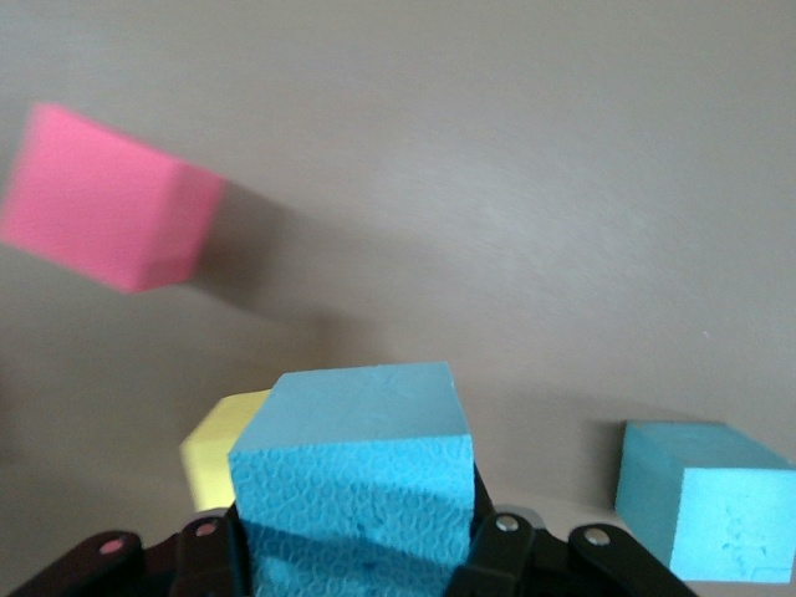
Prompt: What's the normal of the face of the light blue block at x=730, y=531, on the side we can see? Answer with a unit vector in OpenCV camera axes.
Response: (0.00, 0.12, -0.99)

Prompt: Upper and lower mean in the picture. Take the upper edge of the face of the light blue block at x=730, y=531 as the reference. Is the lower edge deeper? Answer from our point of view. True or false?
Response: true

